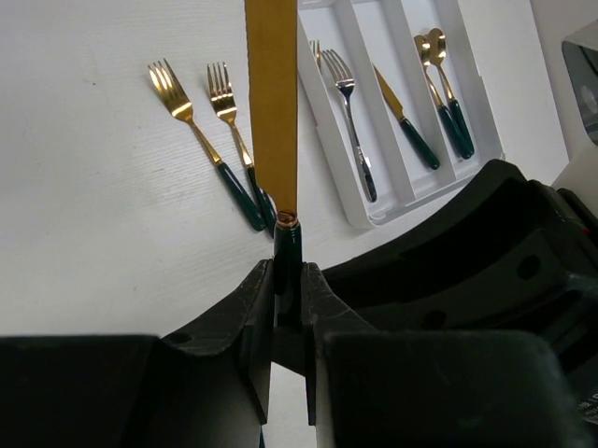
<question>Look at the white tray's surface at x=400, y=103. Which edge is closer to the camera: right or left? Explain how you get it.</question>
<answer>Normal (right, down, forward): (0.44, -0.05, -0.90)
Result: Left</answer>
